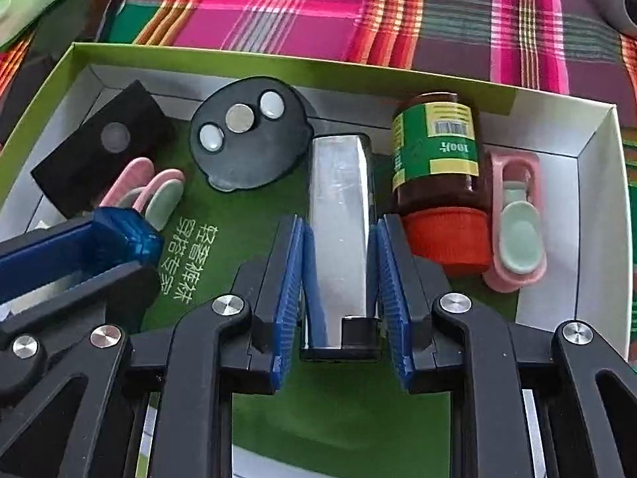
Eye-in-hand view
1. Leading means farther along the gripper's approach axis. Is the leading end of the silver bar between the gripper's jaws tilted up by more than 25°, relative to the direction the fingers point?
yes
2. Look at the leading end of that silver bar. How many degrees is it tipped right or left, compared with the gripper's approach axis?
right by 1°
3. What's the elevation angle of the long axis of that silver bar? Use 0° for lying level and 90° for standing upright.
5°
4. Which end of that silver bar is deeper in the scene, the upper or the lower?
upper
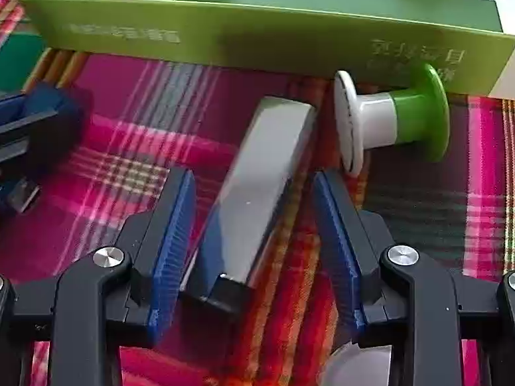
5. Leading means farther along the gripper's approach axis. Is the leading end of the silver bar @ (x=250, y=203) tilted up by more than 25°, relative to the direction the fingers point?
yes
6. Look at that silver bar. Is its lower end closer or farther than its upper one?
closer
